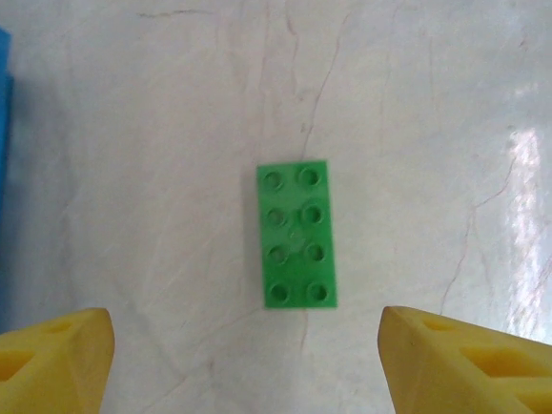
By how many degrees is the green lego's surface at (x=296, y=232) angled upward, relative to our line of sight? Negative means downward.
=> -4
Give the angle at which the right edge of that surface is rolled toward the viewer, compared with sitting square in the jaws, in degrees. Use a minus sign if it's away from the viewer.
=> 6
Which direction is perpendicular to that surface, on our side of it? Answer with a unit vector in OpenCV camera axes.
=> x=-0.02, y=0.00, z=-1.00
